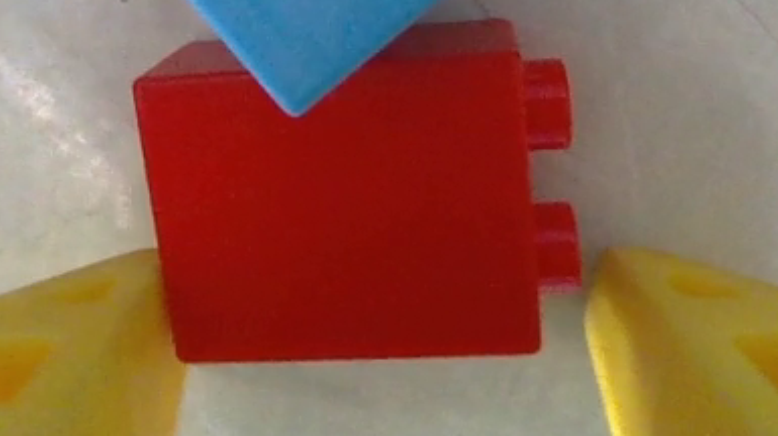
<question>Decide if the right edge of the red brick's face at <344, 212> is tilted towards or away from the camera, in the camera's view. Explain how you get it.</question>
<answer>Normal (right, down, forward): (-0.08, 0.47, -0.88)
Result: towards the camera</answer>
